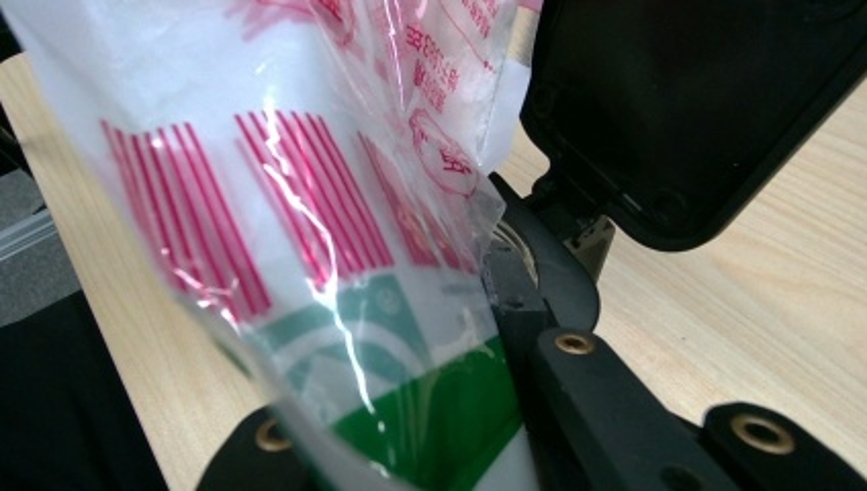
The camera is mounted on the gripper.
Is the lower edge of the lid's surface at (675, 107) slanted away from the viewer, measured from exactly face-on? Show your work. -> Normal (right, down, forward): [-0.88, 0.30, -0.38]
Result: yes
